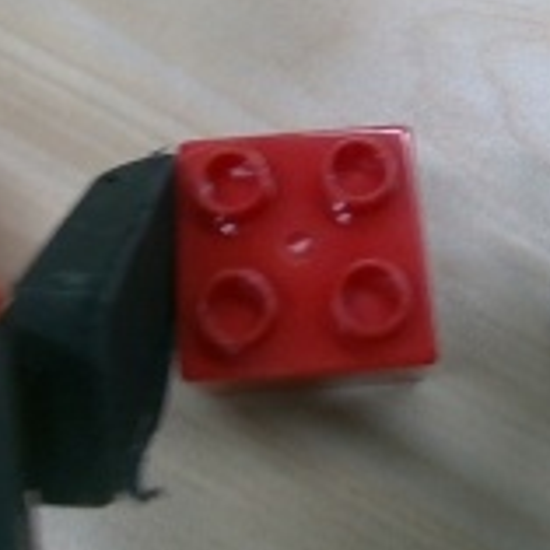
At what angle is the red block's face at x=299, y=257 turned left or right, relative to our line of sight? 7° left
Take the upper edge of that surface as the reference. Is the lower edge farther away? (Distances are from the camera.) no
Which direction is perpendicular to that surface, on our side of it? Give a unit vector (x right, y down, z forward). [-0.15, -0.19, -0.97]
